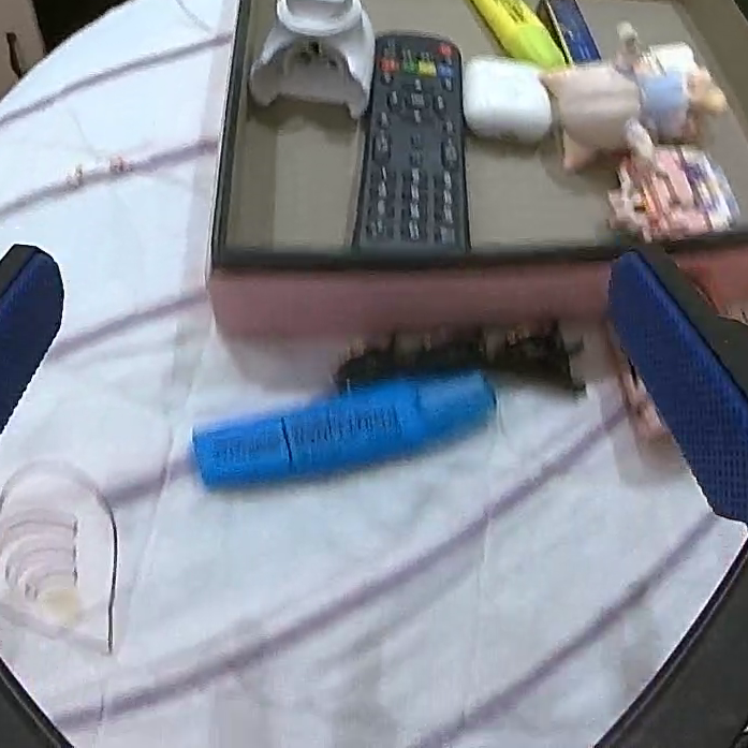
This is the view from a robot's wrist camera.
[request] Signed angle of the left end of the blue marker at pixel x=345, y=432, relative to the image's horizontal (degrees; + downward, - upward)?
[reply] 15
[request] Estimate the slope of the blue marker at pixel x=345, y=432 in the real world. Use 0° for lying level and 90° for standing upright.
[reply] 2 degrees
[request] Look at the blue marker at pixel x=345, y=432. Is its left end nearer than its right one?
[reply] yes
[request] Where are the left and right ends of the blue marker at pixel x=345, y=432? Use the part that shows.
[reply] x=196, y=464 and x=491, y=387
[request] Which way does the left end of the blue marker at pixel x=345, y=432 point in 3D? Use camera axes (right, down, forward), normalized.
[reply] x=-0.94, y=0.26, z=-0.20
